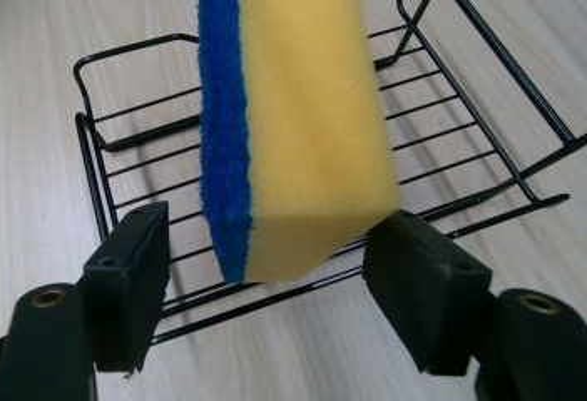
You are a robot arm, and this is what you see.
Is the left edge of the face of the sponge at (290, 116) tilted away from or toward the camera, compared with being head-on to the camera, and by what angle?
Toward by 6°

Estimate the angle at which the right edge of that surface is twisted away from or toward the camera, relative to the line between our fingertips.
Toward by 3°

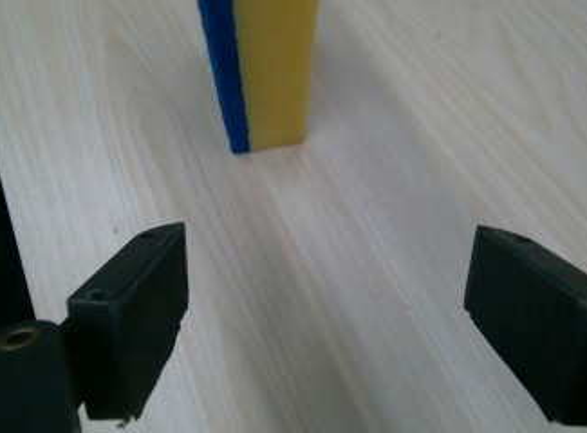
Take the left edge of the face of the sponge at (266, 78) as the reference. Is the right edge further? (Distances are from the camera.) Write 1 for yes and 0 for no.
1

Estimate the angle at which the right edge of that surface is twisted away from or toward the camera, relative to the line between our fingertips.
Away by 12°

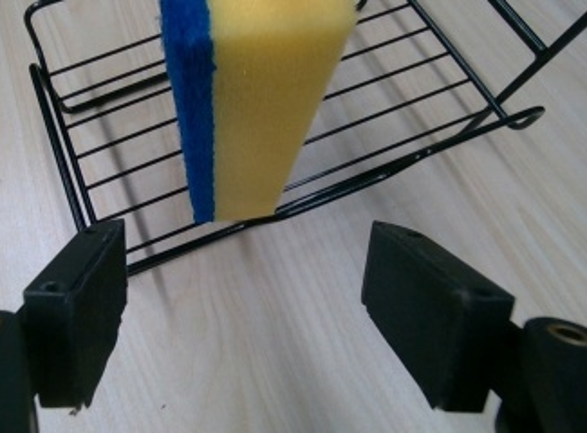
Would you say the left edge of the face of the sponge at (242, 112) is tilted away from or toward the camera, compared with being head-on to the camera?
Toward

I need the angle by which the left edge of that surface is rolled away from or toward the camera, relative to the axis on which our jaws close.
Toward by 4°

